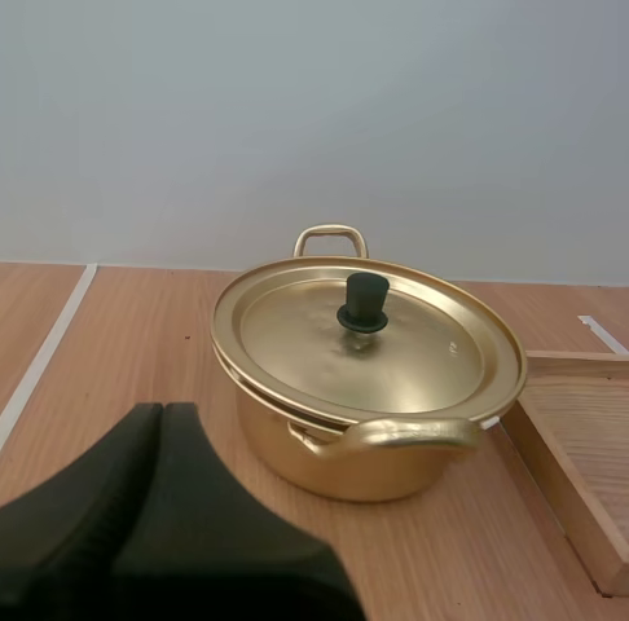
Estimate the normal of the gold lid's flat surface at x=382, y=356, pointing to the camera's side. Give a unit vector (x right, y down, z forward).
x=0.10, y=-0.86, z=-0.50
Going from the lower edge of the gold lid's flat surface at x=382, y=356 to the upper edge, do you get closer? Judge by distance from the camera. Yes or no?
no
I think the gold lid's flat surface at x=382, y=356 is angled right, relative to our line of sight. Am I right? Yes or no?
yes
